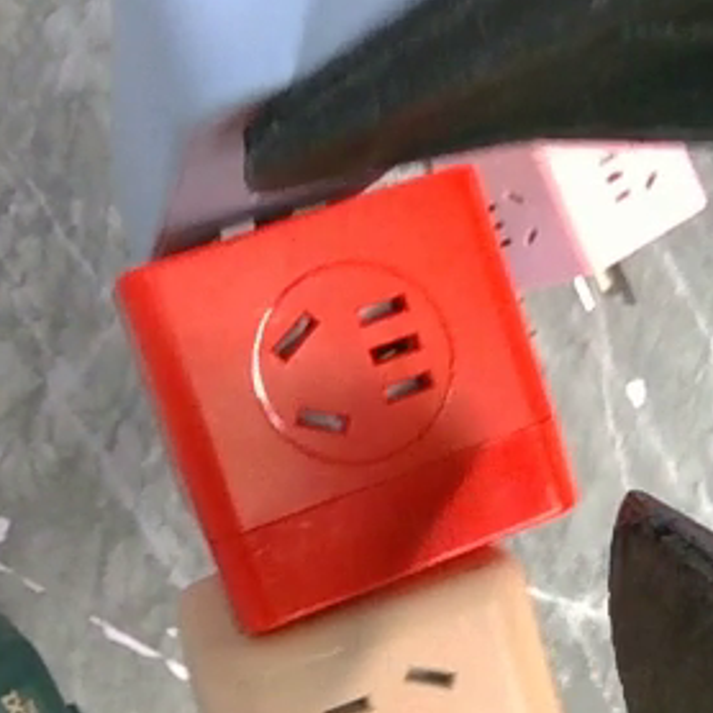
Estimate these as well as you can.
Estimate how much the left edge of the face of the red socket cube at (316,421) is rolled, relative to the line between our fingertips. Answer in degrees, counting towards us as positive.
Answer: 10
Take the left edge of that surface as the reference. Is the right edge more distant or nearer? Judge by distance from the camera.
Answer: more distant
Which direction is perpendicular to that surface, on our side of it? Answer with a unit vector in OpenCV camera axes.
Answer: x=0.19, y=0.08, z=-0.98
